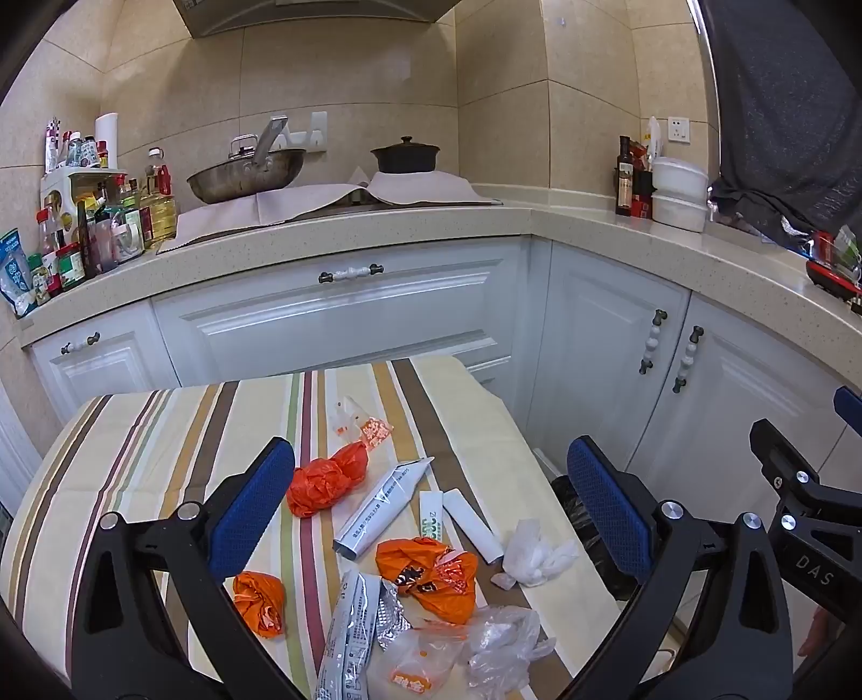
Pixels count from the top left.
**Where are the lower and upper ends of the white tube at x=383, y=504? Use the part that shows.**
x=342, y=555 and x=423, y=451

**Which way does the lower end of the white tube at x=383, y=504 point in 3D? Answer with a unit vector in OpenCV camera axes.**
x=-0.44, y=0.40, z=-0.80

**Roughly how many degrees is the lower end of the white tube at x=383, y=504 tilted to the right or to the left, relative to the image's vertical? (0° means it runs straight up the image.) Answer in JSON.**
{"direction": "left", "degrees": 38}

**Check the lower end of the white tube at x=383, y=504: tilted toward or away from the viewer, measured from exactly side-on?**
toward

